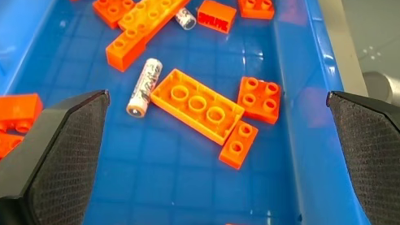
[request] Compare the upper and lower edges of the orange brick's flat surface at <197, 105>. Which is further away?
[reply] The upper edge
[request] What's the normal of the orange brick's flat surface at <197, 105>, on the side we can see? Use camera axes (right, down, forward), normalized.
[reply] x=-0.01, y=-0.46, z=-0.89
